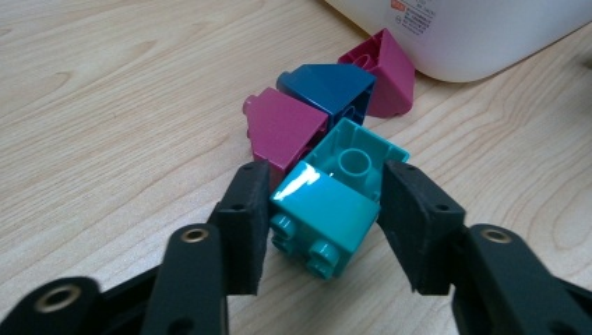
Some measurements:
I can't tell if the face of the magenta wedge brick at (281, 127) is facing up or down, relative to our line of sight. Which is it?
up

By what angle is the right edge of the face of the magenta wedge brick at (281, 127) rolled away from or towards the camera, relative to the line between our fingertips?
2° away from the camera

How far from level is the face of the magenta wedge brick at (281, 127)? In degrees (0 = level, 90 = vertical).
0°

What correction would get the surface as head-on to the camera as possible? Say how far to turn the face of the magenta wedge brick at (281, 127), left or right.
0°

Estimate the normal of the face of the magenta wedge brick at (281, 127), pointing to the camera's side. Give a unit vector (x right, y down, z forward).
[0.03, -0.54, -0.84]

